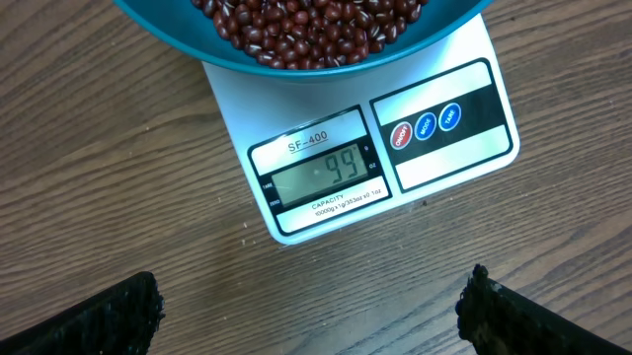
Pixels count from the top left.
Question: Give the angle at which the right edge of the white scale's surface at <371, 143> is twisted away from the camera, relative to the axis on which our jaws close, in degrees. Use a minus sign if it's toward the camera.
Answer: 0

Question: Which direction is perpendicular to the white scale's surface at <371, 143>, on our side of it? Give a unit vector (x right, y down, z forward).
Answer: x=-0.01, y=0.13, z=-0.99

